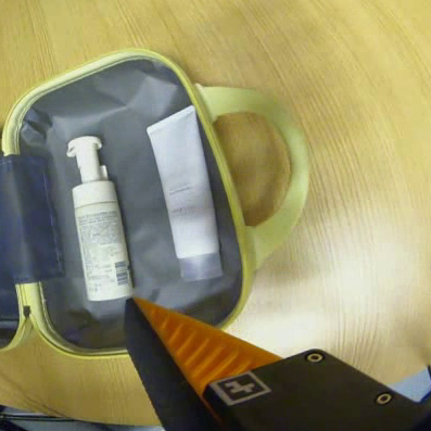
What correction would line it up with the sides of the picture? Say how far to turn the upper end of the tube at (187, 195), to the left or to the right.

turn it 11 degrees to the right

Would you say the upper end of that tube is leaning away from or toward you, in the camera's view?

away from me

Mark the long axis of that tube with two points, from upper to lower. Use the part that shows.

(167, 111) and (200, 280)

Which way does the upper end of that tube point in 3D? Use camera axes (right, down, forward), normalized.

[-0.18, -0.98, 0.08]

